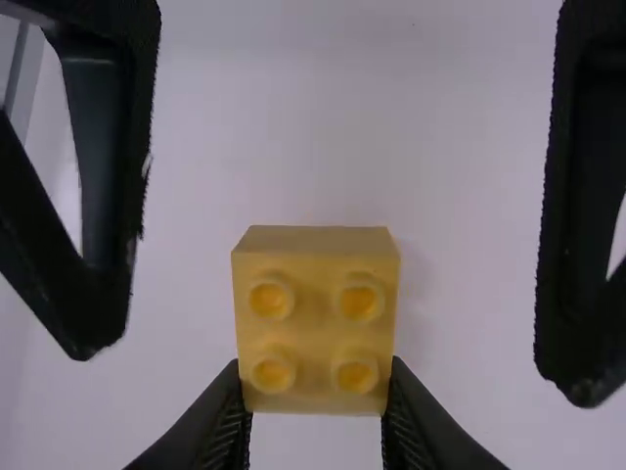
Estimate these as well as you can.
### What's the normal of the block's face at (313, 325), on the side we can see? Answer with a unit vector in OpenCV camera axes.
x=-0.04, y=0.22, z=-0.97

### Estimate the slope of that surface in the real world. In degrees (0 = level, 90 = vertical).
20 degrees

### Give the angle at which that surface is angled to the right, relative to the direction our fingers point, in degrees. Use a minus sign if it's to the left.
-2

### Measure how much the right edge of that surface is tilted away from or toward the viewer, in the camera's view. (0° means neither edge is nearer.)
toward by 3 degrees

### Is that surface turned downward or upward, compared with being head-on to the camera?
down

